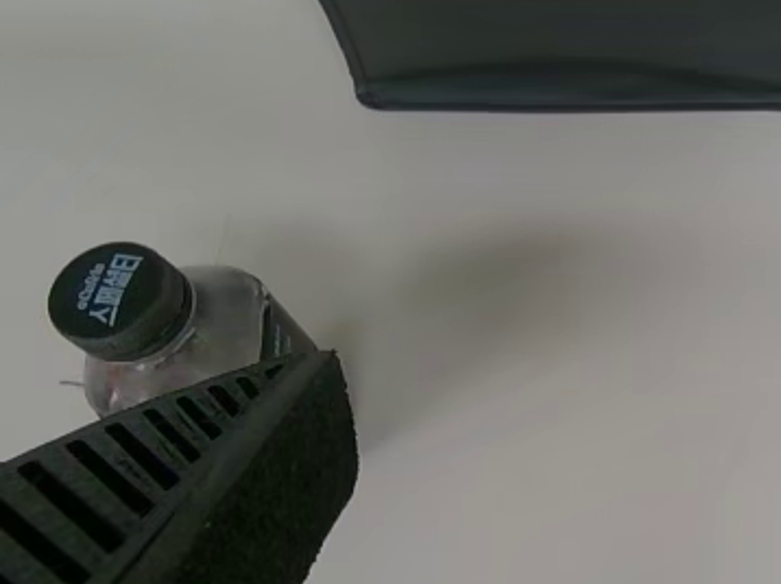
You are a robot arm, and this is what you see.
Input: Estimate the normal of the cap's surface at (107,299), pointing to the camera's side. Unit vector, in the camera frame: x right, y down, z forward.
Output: (-0.26, -0.45, -0.86)
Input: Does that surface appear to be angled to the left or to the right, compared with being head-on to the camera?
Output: Left.
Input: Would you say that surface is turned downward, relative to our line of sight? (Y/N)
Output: N
